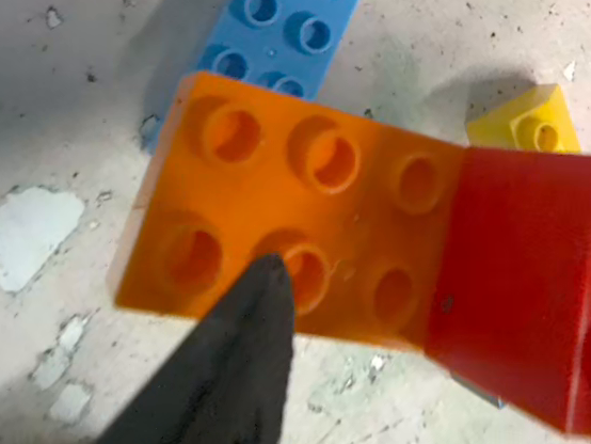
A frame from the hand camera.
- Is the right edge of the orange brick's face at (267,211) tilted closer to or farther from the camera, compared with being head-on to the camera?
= farther
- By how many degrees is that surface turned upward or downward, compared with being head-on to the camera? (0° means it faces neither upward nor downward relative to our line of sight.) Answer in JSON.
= {"direction": "down", "degrees": 7}
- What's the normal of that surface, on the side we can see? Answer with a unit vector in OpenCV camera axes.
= [0.20, 0.14, -0.97]
